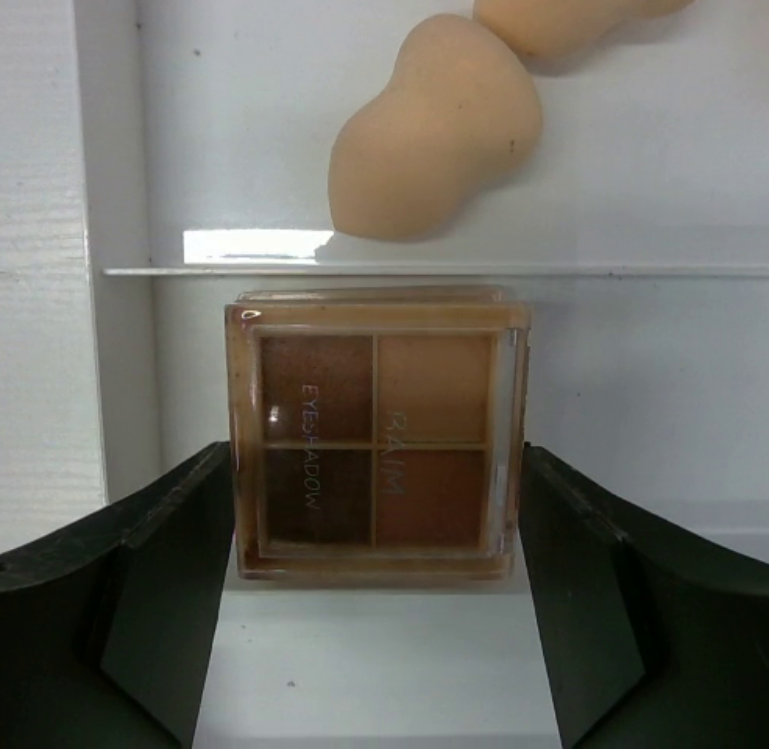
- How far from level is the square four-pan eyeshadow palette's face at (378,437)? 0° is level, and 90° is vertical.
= 1 deg.
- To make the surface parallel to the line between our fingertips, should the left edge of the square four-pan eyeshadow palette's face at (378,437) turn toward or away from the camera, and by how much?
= 0 deg.
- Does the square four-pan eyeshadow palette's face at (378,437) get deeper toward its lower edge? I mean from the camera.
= Yes.
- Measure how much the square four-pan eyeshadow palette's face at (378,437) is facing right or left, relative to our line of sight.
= 0 deg.
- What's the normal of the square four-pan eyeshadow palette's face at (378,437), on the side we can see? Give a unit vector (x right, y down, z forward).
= x=0.01, y=0.18, z=-0.98
